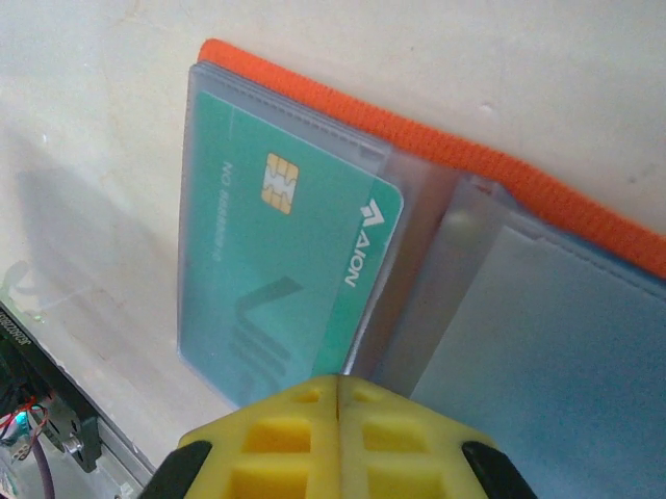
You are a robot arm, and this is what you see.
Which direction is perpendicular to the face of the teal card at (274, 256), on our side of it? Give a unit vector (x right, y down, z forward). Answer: x=-0.58, y=0.31, z=-0.75
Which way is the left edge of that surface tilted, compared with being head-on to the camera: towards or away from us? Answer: Away
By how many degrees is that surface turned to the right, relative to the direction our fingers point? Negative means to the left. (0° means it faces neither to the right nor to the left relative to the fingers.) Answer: -35
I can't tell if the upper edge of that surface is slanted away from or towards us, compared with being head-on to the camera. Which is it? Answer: Towards
